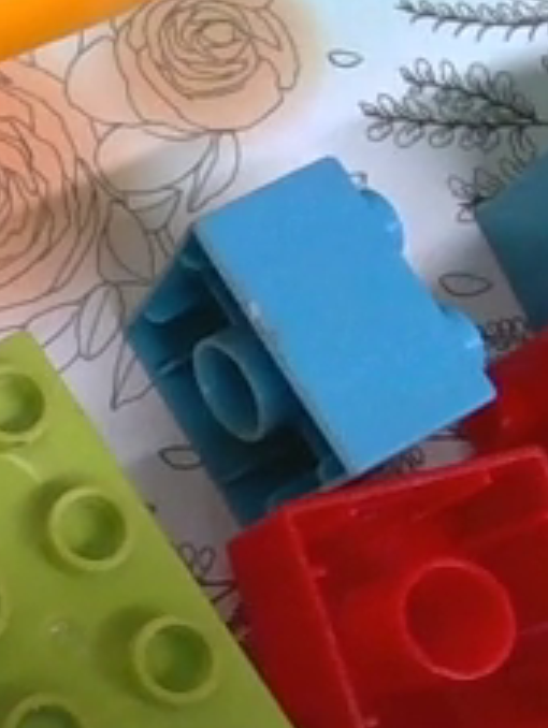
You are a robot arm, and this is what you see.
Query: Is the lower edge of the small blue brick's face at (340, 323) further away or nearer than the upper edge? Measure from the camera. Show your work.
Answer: Normal (right, down, forward): (0.33, -0.34, -0.88)
Result: Nearer.
